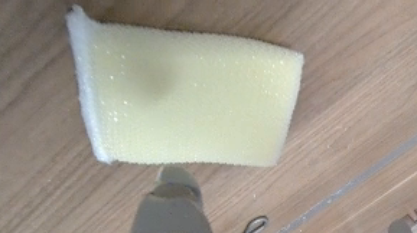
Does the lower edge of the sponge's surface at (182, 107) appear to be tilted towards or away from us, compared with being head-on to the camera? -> Away.
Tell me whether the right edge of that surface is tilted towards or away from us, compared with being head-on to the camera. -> Away.
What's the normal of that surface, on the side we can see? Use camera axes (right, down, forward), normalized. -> [0.26, 0.63, -0.73]
